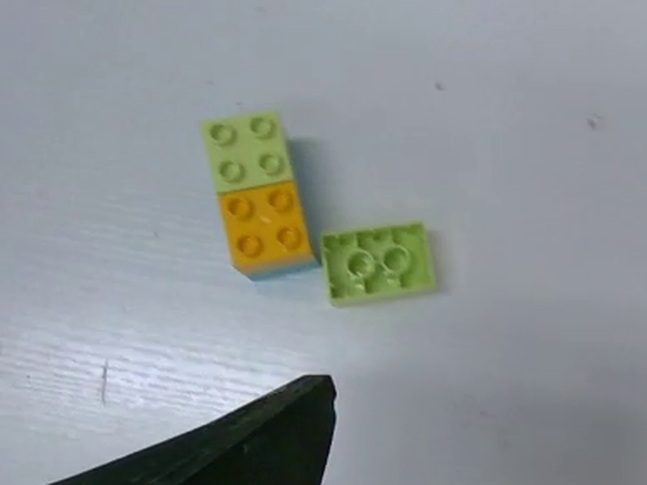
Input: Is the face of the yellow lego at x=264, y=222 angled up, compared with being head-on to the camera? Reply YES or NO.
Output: YES
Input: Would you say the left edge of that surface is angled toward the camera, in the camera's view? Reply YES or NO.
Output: NO
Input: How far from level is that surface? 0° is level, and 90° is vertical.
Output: 0°.
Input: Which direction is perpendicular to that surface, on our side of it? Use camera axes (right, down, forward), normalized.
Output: (-0.11, -0.21, -0.97)
